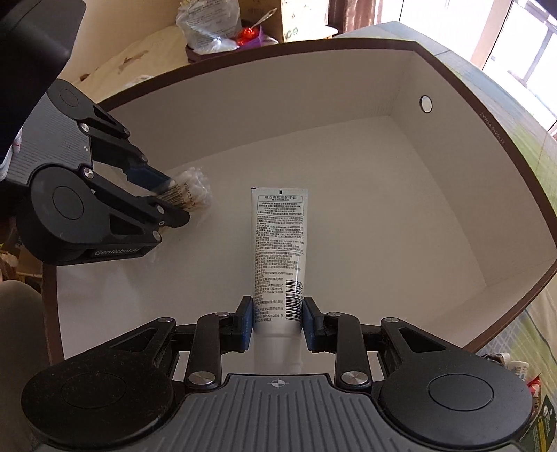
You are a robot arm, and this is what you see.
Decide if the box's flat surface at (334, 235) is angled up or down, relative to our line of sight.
Up
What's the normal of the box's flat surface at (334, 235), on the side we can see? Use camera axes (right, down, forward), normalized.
x=-0.03, y=-0.43, z=-0.90
